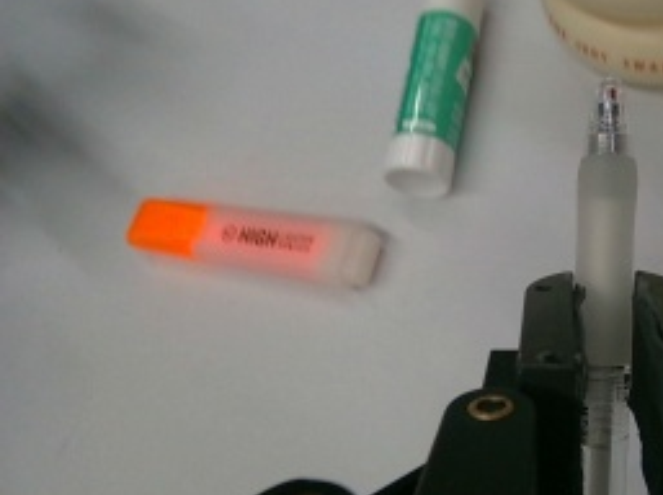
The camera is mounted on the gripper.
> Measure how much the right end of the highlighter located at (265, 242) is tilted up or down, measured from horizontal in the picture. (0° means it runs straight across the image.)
9° down
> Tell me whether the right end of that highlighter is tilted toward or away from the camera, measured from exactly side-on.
toward
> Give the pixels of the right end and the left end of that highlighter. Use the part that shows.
(378, 261) and (130, 221)
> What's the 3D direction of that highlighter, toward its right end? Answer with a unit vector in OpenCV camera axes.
(0.76, 0.12, -0.63)
